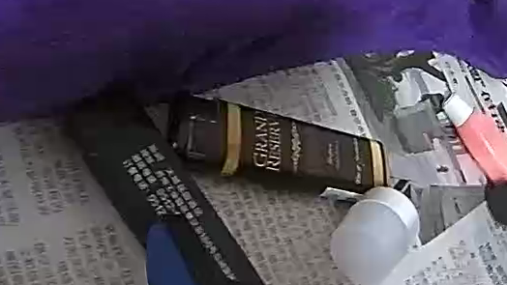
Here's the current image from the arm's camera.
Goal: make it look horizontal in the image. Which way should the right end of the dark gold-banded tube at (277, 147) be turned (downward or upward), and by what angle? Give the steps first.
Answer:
Ends: right (389, 171); left (164, 122)
Result: Turn it up by 12°.
